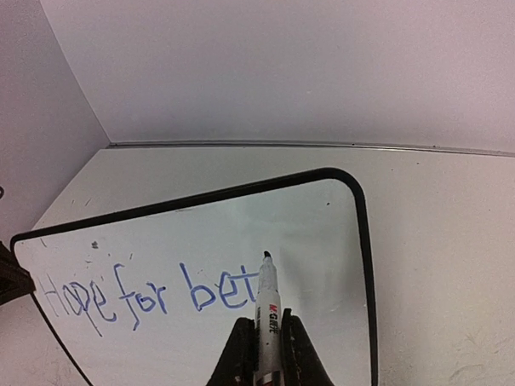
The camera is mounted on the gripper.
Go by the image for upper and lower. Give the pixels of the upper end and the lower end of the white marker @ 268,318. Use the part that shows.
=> 267,251 and 269,385
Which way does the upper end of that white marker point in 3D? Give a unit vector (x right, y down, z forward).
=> x=0.03, y=-0.16, z=0.99
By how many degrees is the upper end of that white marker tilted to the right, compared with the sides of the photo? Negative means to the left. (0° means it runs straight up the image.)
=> -1
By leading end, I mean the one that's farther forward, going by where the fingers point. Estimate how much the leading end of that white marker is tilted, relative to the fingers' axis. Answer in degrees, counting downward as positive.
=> 19
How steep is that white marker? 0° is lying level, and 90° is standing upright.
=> 33 degrees.
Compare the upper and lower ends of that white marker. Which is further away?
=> Upper.
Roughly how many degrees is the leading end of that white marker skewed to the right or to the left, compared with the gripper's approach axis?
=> 0 degrees.
